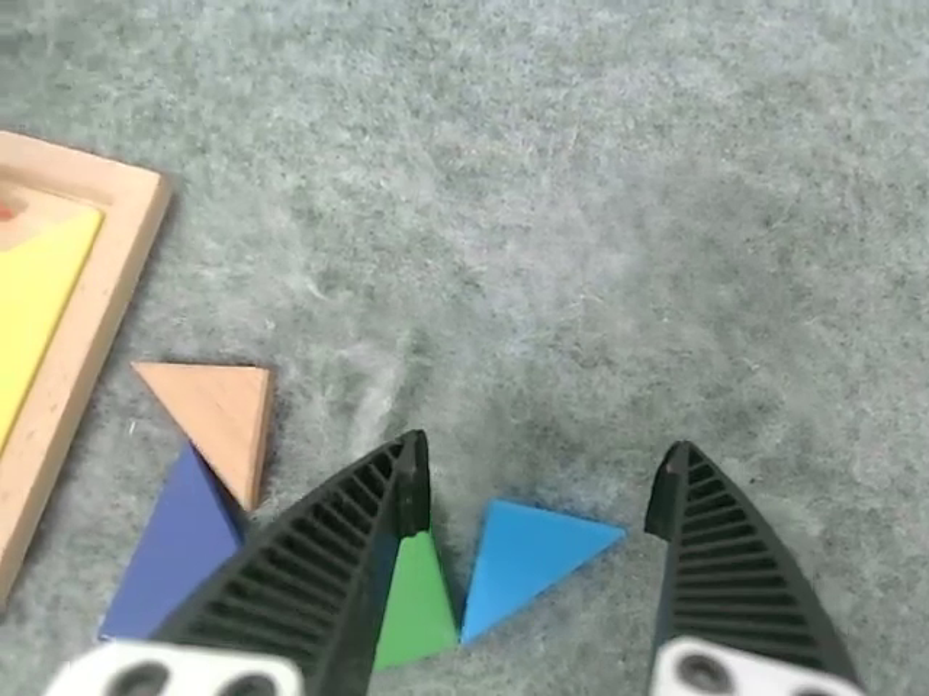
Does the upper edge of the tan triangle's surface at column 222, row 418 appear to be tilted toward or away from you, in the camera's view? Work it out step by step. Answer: Normal (right, down, forward): (0.02, -0.26, -0.96)
Result: Away
